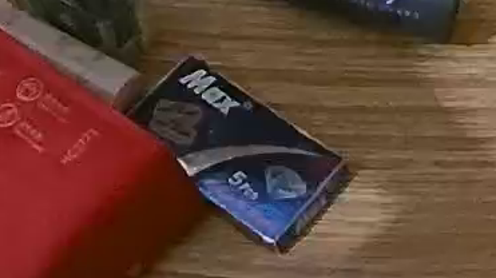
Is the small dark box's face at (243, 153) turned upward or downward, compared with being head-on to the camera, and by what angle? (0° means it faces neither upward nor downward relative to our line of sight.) Upward by 24°.
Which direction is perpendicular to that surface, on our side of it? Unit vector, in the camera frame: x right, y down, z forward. x=0.02, y=-0.42, z=-0.91
